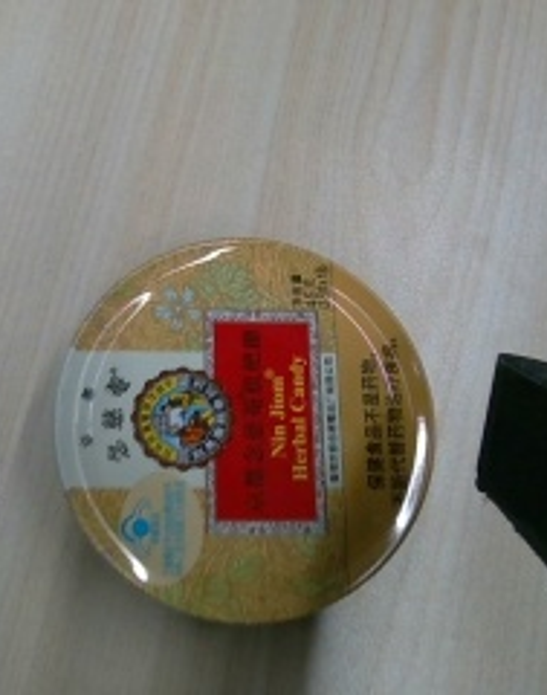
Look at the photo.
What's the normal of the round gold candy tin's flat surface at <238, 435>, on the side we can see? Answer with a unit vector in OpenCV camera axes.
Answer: (0.18, -0.21, -0.96)
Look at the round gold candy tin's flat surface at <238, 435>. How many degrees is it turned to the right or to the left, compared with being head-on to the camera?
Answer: 7 deg right
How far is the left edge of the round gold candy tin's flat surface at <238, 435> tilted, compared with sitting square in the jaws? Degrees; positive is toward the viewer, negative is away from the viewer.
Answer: 2
